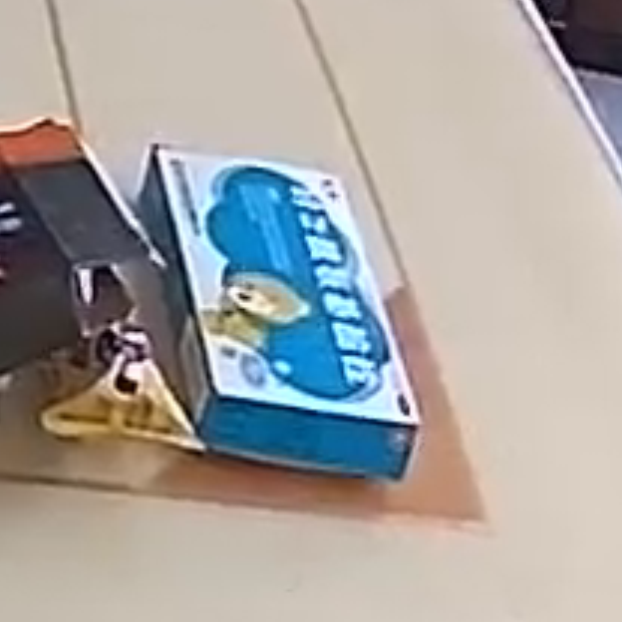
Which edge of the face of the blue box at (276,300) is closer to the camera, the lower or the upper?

Lower

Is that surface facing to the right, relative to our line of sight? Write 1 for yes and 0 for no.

1

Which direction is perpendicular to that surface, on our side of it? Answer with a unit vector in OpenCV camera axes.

(0.32, -0.76, -0.56)

